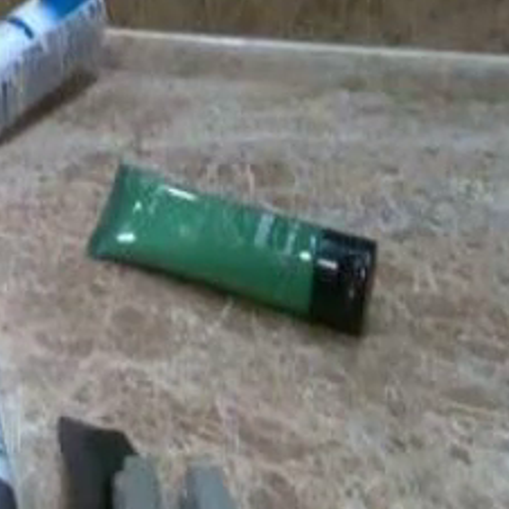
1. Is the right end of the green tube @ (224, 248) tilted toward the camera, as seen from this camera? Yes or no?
yes
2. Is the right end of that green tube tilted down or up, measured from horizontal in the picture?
down
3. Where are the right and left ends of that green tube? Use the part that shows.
(370, 294) and (95, 207)
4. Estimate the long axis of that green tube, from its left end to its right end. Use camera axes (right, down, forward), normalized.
[0.94, 0.23, -0.23]
